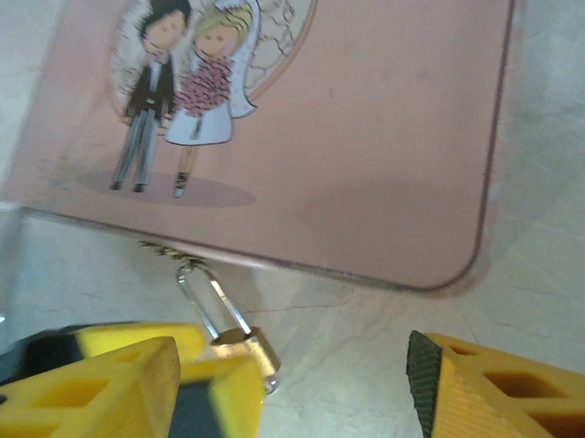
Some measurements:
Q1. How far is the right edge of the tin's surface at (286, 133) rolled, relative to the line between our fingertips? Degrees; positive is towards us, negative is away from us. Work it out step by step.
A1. Normal (right, down, forward): (-0.42, -0.21, -0.88)
Line between the fingertips: (1.00, -0.01, 0.00)
Result: 25

